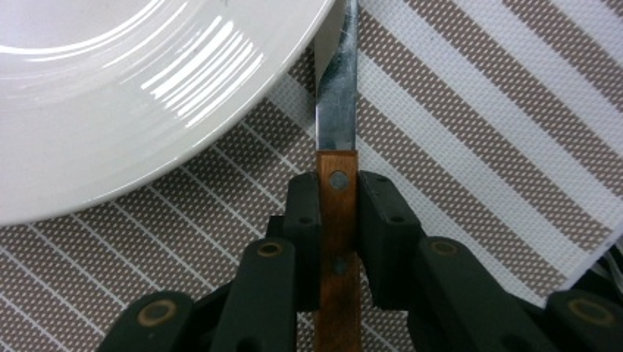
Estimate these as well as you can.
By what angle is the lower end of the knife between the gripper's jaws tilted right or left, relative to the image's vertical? right by 1 degree
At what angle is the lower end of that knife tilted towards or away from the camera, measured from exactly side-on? towards by 2 degrees
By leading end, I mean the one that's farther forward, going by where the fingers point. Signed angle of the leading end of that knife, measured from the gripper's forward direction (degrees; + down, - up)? -71
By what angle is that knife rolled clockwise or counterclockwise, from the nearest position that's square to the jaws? counterclockwise by 1 degree
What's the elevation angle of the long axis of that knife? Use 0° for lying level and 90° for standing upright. 4 degrees
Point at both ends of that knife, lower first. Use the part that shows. (341, 351) and (333, 0)
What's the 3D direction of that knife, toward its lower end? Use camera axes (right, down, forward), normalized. (0.02, 1.00, -0.02)
